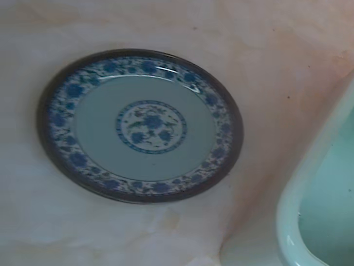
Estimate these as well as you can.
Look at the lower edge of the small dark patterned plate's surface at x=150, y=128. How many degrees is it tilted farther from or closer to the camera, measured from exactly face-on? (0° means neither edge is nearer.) closer by 19 degrees
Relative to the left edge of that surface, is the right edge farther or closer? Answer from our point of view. farther
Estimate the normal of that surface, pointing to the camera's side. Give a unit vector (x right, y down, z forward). x=0.23, y=-0.32, z=-0.92
